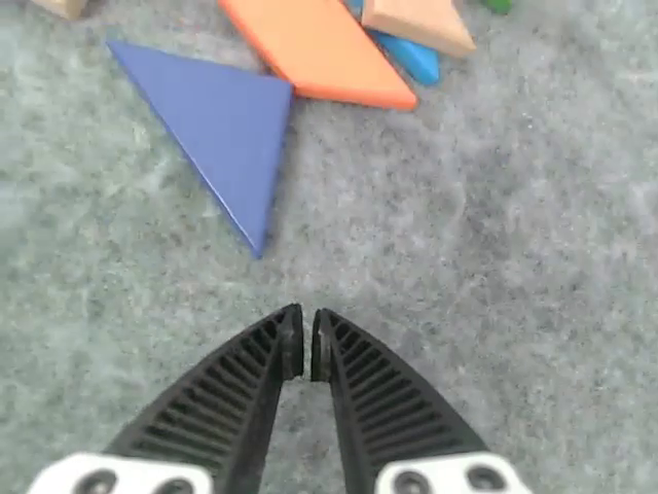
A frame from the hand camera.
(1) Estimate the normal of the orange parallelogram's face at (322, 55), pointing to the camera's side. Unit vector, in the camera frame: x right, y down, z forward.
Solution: (0.12, -0.02, -0.99)
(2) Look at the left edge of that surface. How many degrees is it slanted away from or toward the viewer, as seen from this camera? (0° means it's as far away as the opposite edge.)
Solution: 7° toward.
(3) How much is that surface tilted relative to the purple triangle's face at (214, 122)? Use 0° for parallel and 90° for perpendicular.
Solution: 3°.
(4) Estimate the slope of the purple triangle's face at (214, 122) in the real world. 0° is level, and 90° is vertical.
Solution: 3°.
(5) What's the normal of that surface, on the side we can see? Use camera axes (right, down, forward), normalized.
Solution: (0.17, -0.03, -0.99)
